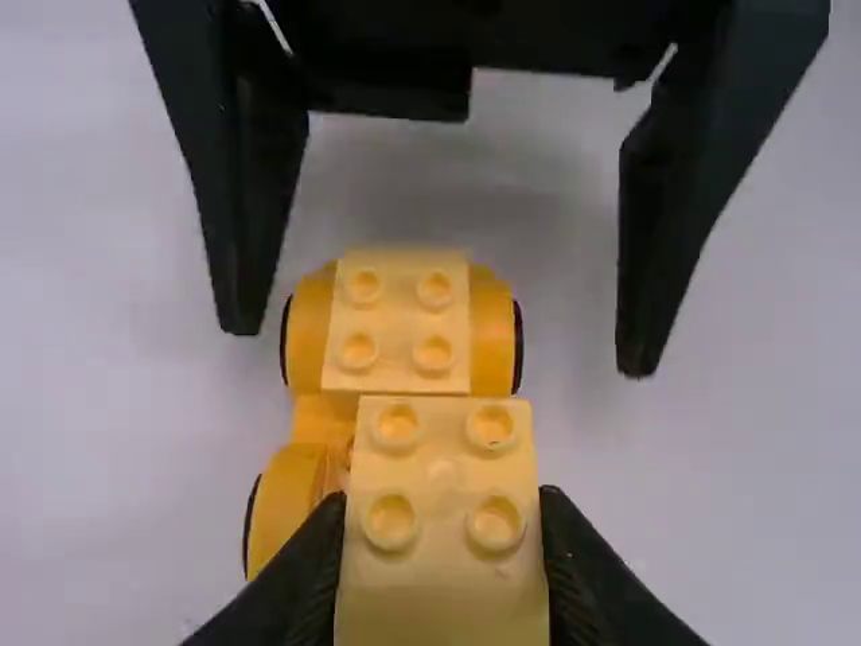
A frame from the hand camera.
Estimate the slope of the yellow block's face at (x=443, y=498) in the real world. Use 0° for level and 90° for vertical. 11°
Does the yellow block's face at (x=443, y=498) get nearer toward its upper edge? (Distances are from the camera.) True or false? False
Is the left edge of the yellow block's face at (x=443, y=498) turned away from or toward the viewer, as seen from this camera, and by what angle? 0°
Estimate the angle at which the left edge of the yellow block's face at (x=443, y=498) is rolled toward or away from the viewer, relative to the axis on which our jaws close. 0°
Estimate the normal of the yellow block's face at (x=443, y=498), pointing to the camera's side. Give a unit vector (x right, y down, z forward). (-0.02, -0.64, -0.77)
